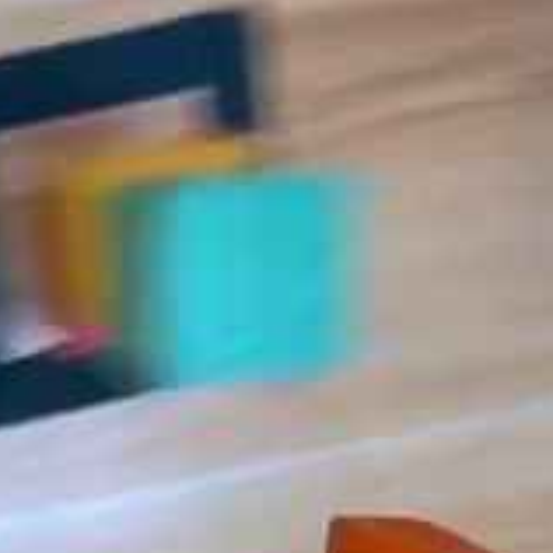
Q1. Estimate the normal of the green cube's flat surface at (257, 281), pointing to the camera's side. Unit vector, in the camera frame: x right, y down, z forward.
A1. [0.37, 0.02, -0.93]

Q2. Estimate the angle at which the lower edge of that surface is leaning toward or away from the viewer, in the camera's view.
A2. 2° away from the viewer

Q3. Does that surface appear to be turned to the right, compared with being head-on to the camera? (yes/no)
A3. yes

